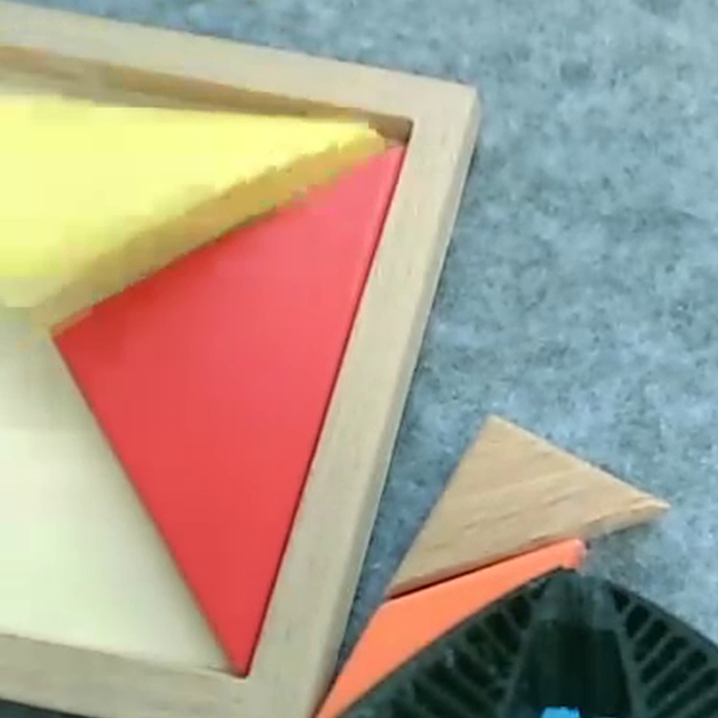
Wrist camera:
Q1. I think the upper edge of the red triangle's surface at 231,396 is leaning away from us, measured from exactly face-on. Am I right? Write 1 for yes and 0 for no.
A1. 1

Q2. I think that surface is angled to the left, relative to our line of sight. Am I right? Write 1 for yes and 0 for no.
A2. 1

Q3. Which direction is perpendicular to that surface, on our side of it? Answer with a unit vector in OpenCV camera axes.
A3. (-0.24, -0.34, -0.91)

